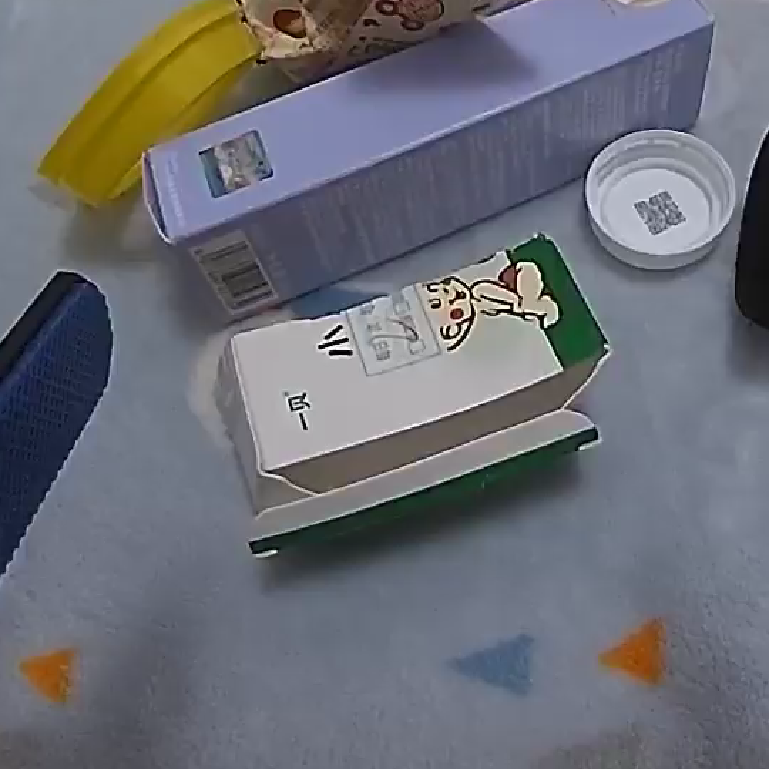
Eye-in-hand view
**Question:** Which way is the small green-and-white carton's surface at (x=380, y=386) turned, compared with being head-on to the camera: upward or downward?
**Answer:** Up.

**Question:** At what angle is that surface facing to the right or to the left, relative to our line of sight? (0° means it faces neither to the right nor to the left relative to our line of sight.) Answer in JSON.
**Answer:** {"direction": "left", "degrees": 10}

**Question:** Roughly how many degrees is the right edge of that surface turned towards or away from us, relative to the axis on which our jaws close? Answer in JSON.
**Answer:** {"direction": "towards", "degrees": 5}

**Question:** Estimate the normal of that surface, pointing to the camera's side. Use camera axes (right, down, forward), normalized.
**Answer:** (-0.15, -0.45, -0.88)

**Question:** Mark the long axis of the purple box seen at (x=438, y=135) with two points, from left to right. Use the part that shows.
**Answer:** (x=168, y=258) and (x=705, y=6)

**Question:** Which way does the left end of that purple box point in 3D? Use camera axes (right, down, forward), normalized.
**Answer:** (-0.90, 0.44, 0.01)

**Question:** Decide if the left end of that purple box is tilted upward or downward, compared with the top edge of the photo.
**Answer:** Down.

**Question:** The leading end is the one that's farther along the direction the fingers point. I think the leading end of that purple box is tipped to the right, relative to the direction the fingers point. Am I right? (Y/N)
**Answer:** Y

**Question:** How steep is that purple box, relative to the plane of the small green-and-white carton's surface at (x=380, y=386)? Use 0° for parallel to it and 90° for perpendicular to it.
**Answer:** 4 deg.

